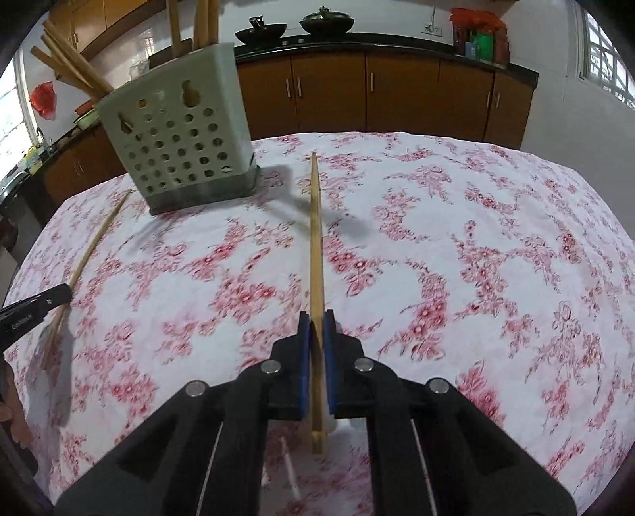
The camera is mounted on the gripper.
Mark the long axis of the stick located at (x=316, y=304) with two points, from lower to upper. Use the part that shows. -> (x=318, y=454) and (x=314, y=152)
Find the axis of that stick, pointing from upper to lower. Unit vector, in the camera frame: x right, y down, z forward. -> x=0.01, y=0.76, z=-0.65
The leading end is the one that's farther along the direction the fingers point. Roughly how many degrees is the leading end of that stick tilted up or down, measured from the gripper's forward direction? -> Up by 35 degrees.
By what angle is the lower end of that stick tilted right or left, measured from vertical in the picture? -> Right by 1 degree.
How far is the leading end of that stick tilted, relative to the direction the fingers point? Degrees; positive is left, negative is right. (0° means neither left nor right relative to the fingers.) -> 1
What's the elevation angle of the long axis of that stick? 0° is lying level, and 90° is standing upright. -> 0 degrees.
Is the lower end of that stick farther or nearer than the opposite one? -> Nearer.
